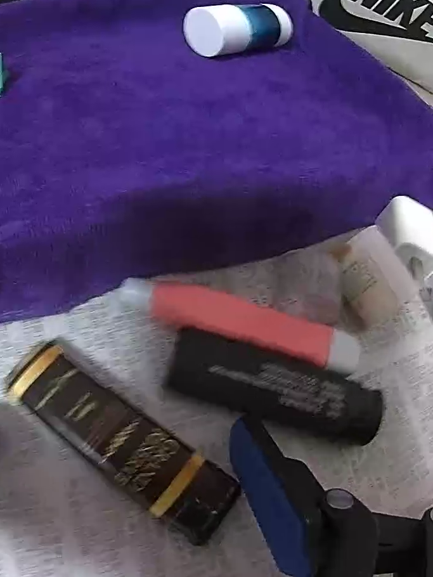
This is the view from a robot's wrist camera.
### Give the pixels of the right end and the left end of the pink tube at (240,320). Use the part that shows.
(359,355) and (119,287)

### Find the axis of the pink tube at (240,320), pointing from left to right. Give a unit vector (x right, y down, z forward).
(0.96, 0.26, 0.07)

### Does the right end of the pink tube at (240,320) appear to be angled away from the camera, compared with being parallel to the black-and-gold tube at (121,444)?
yep

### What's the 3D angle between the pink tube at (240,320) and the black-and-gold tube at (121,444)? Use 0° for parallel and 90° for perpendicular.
22°

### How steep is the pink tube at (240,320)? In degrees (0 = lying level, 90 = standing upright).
3°

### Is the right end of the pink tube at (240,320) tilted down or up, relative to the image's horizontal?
down

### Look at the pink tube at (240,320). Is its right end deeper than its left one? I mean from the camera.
yep

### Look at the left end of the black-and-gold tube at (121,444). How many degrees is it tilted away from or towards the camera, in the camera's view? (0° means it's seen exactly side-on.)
2° away from the camera

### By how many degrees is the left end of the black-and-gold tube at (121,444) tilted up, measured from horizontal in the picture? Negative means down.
39

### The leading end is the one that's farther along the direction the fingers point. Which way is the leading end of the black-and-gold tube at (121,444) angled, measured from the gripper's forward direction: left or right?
left

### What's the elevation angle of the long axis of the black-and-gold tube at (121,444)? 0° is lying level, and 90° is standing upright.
1°

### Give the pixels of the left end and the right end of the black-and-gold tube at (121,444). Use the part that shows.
(23,361) and (222,521)

